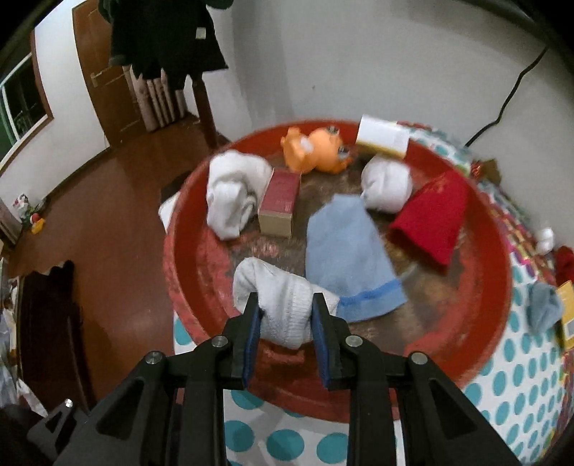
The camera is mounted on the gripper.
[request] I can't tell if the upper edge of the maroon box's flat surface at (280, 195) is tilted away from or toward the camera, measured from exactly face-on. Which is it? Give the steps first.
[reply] Normal (right, down, forward): (-0.02, -0.62, -0.79)
Result: Away.
